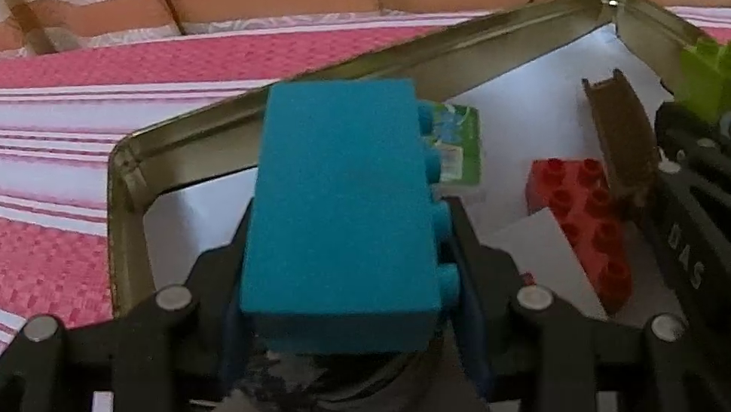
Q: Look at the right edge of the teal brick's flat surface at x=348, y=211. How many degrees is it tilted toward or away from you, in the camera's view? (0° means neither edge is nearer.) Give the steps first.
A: Normal (right, down, forward): [-0.01, -0.45, -0.89]
Result: Toward me by 2°
